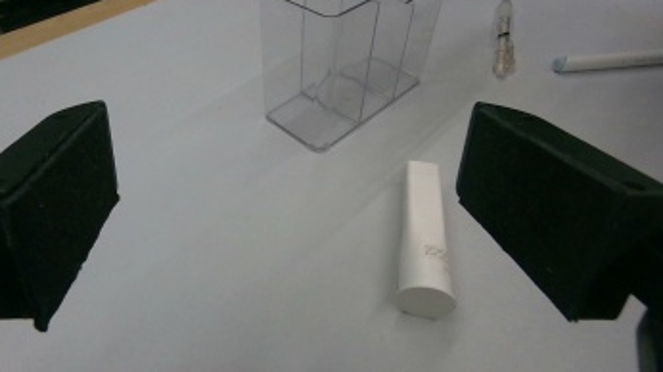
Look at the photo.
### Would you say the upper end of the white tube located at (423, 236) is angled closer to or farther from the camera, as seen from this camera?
farther

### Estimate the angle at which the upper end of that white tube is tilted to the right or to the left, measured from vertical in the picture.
left by 1 deg

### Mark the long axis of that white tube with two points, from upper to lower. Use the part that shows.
(422, 161) and (424, 315)

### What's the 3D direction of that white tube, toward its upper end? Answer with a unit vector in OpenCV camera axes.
[0.15, -0.71, 0.69]

